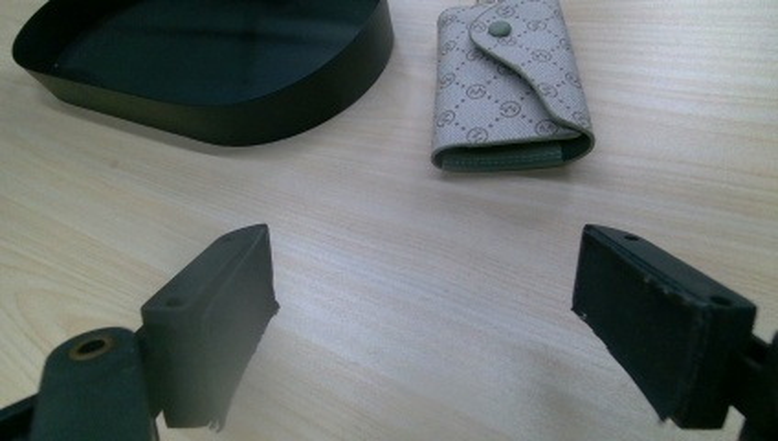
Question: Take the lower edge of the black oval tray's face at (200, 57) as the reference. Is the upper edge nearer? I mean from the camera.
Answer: no

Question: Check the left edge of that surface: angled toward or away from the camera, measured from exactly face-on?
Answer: away

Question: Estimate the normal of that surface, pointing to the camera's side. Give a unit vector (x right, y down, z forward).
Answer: [-0.21, -0.52, -0.83]

